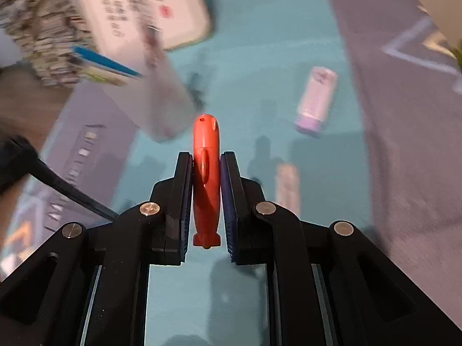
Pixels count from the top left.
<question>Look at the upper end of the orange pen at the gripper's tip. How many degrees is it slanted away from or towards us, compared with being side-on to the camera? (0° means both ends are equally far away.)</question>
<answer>3 degrees away.</answer>
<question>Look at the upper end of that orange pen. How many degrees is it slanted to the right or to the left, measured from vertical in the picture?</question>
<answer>0 degrees.</answer>
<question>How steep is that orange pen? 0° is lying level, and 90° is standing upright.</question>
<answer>18 degrees.</answer>
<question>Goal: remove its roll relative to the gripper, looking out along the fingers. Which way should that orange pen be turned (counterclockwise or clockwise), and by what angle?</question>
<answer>0 degrees.</answer>
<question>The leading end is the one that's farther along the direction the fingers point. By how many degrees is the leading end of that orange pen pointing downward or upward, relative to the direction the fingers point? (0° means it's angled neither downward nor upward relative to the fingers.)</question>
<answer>52 degrees up.</answer>
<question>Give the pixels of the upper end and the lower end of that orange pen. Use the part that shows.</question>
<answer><206, 114> and <205, 248></answer>
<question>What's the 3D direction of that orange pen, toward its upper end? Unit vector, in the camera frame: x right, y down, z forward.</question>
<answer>[-0.02, -1.00, 0.09]</answer>
